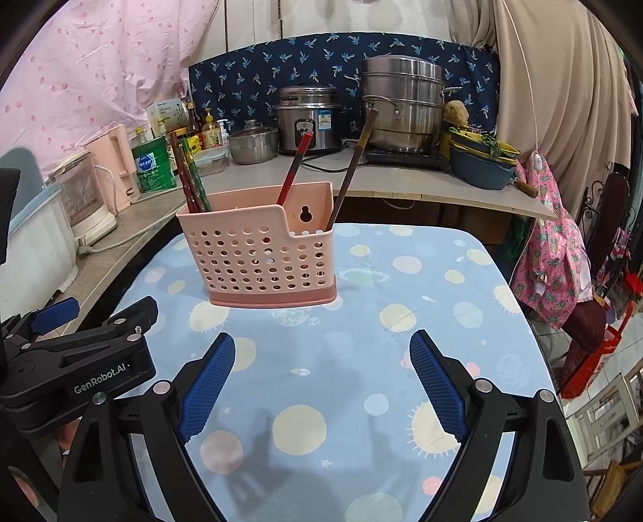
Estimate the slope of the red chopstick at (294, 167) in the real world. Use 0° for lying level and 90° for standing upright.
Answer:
63°
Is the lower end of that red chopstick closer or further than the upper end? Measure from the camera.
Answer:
further
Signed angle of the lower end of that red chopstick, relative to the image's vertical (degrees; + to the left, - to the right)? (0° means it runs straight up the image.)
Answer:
23
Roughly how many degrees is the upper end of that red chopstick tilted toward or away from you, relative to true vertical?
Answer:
toward me by 8°
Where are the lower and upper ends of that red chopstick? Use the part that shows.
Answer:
(279, 205) and (310, 130)
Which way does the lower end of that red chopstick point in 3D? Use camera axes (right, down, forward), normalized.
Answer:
[-0.40, 0.68, 0.61]
